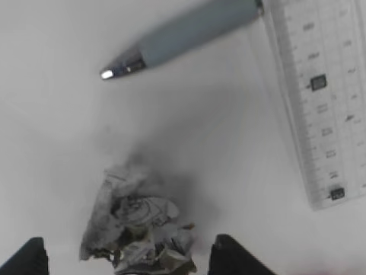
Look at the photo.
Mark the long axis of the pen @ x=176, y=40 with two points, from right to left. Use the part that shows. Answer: x=262, y=3 and x=100, y=74
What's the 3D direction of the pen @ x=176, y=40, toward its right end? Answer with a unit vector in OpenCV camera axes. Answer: x=0.94, y=-0.35, z=-0.04
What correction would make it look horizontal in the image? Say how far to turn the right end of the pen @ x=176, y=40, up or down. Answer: turn it 24 degrees down
